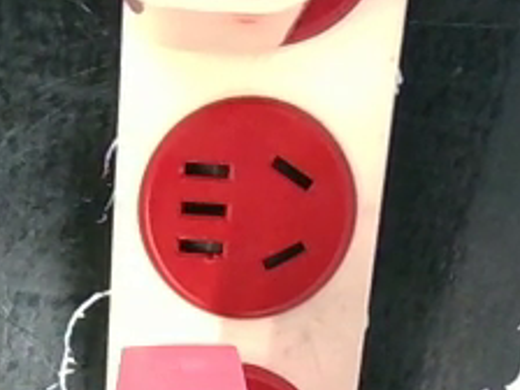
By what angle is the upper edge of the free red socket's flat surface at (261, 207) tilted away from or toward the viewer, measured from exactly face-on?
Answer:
4° toward
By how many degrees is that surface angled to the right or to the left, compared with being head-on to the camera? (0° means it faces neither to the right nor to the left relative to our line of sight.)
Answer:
3° right
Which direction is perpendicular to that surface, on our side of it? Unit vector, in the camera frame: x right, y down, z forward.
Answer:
[0.05, 0.06, -1.00]
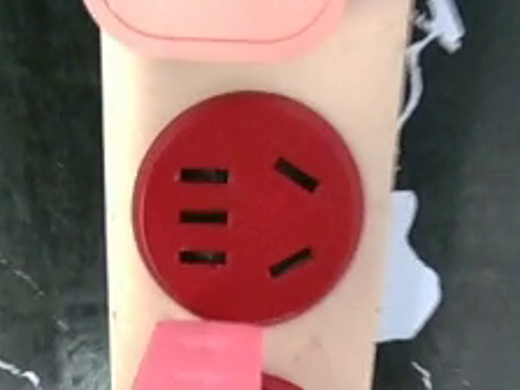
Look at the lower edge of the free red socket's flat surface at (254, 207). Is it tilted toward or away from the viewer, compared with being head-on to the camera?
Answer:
Away
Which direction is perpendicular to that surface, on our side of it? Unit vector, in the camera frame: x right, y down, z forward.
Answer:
[0.11, 0.20, -0.97]
